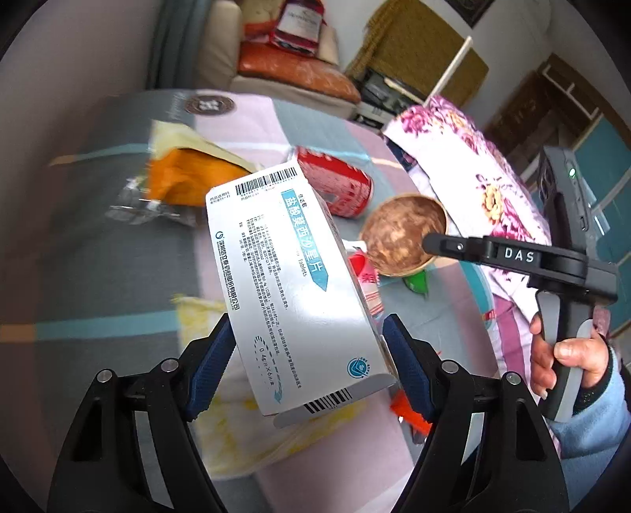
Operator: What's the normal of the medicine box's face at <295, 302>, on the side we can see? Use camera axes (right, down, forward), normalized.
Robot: x=-0.05, y=-0.34, z=-0.94
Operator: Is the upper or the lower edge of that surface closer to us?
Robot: The lower edge.
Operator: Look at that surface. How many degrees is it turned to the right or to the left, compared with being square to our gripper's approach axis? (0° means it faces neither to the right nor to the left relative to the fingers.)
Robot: 6° to the left.
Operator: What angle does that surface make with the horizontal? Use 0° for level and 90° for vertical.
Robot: 30°.
